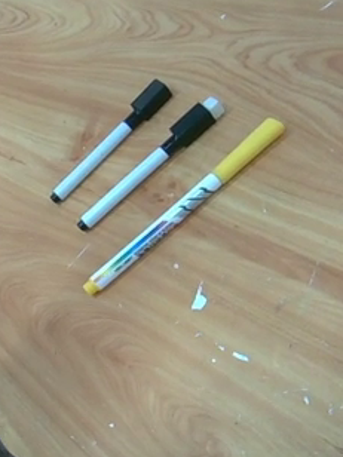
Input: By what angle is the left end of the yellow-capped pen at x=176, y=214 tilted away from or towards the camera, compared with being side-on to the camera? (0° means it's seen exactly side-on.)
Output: 4° towards
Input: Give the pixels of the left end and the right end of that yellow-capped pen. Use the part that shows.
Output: x=87, y=292 and x=280, y=122
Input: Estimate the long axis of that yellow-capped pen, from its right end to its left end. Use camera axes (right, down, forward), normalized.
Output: (-0.74, 0.68, -0.04)
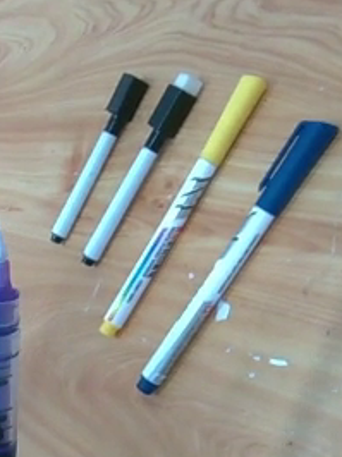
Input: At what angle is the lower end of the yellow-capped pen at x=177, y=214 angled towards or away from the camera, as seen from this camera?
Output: 2° away
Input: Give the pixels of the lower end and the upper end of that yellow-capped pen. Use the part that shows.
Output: x=106, y=335 and x=259, y=77
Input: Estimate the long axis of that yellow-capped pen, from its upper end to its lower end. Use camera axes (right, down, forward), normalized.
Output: (-0.50, 0.87, 0.06)
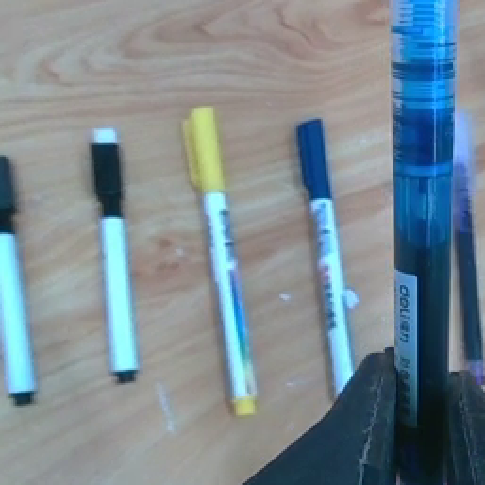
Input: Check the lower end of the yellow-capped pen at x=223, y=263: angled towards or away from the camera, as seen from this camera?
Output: towards
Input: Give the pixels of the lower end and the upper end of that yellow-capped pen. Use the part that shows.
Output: x=248, y=415 and x=198, y=108
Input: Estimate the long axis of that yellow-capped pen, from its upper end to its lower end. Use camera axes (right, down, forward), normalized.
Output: (0.15, 0.95, -0.28)
